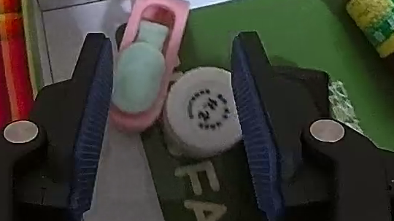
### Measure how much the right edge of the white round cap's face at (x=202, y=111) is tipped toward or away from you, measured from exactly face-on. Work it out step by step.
Normal (right, down, forward): [0.14, -0.21, -0.97]
Result: 9° away from me.

